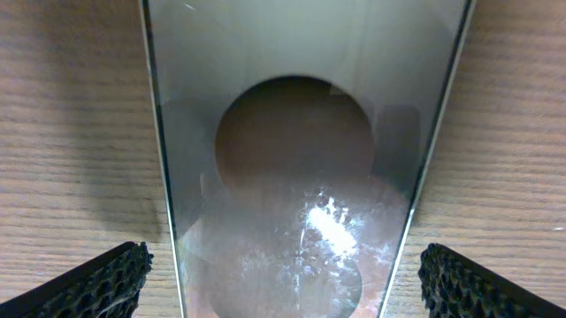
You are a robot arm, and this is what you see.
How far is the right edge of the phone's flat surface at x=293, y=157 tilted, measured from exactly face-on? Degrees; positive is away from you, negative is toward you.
4
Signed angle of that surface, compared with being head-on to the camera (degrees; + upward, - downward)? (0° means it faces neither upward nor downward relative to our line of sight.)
-24
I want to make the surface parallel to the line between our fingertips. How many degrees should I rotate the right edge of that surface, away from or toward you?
Turn it toward me by 2 degrees
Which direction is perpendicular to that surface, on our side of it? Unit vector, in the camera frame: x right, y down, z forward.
(0.02, 0.41, -0.91)
